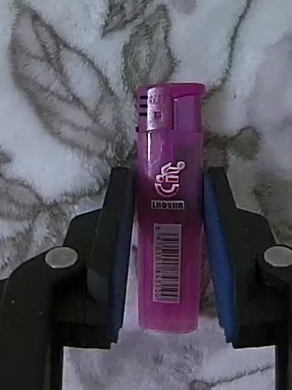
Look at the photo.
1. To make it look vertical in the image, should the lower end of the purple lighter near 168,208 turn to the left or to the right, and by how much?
Turn it 1 degree right
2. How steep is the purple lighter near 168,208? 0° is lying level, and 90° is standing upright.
2 degrees
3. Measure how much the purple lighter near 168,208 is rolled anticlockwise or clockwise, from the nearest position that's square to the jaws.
1 degree clockwise
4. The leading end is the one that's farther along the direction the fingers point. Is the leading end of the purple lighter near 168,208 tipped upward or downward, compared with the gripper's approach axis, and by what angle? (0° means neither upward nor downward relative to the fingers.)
69 degrees up
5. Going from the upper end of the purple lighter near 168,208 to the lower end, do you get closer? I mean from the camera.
No
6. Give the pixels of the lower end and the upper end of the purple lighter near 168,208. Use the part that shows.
165,332 and 171,83
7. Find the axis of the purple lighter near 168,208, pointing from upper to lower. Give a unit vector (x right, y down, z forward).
x=-0.02, y=0.98, z=0.20
